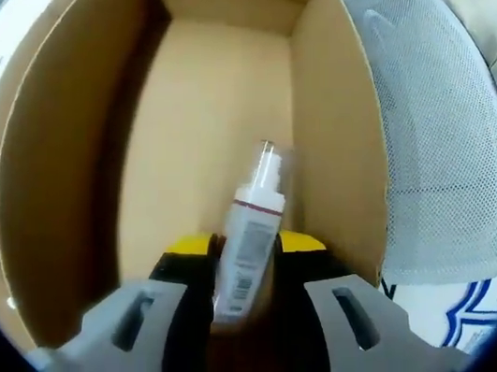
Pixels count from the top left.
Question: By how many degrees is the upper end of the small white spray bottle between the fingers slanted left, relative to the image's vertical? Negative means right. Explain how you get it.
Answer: Ends: upper <273, 142>; lower <225, 325>
Result: -15

